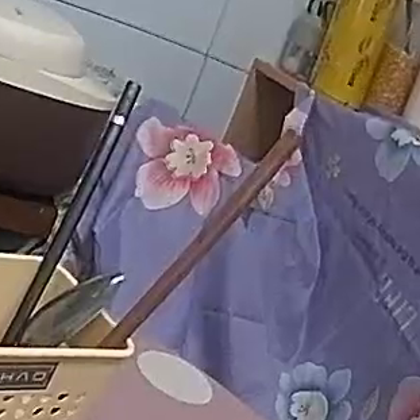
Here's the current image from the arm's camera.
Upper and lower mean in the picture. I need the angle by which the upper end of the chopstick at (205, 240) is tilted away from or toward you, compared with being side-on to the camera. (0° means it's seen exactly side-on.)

7° away

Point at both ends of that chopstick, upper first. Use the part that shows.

(301, 126) and (103, 350)

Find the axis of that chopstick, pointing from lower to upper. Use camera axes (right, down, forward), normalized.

[0.67, -0.72, 0.15]

